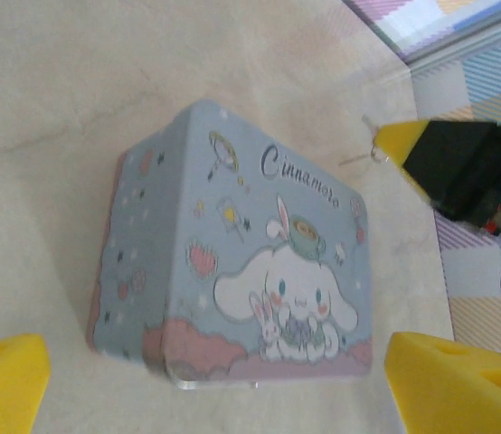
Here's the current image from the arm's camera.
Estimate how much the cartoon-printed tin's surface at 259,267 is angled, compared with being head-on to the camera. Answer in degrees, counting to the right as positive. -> 49
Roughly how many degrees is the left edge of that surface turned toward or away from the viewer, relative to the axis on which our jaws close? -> Toward by 42°.
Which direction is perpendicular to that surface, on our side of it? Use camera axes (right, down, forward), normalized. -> (0.74, -0.17, -0.65)
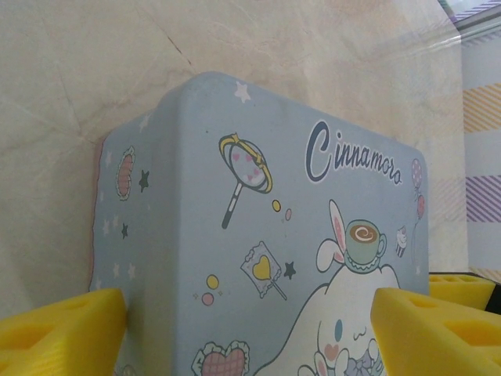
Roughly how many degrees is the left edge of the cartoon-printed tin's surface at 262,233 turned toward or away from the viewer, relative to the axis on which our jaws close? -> Toward by 41°.
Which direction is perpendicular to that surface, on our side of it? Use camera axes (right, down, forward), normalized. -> (0.67, -0.05, -0.74)
